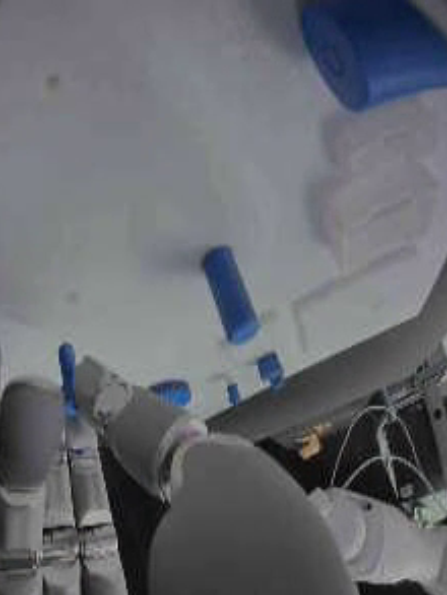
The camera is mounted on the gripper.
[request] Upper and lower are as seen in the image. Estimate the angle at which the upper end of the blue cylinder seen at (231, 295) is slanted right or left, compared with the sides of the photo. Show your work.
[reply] Ends: upper (212, 249); lower (247, 341)
Result: 21 deg left
